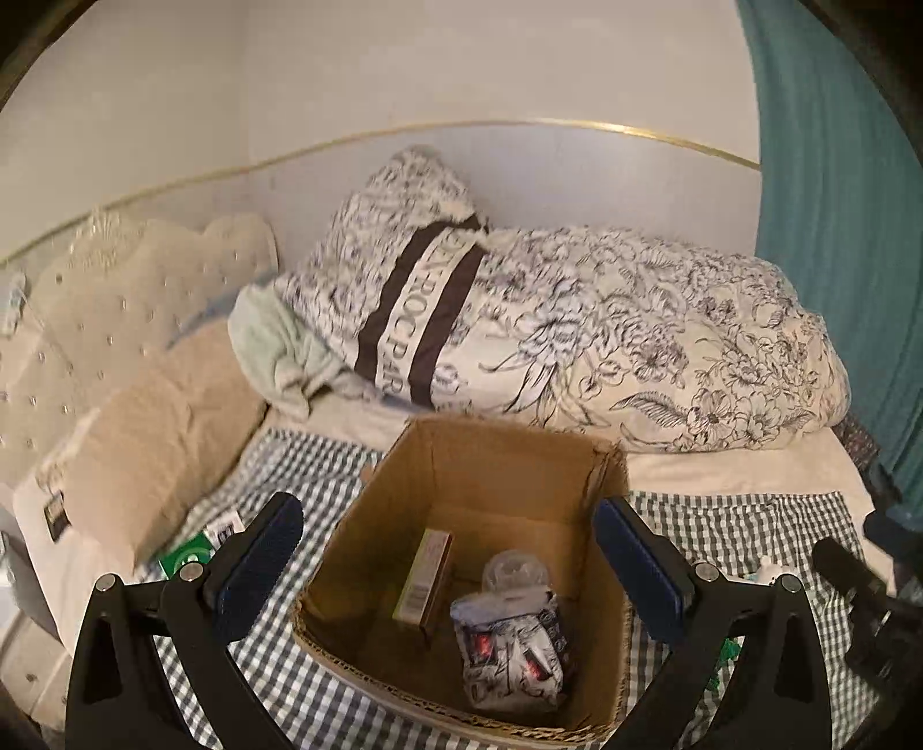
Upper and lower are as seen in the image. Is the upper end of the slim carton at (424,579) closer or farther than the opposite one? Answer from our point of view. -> Farther
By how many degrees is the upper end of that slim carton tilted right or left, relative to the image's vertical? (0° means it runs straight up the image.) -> 18° right
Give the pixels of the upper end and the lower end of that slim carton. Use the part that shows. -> (439,530) and (408,627)
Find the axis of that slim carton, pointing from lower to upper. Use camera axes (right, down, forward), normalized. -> x=0.20, y=-0.51, z=0.84
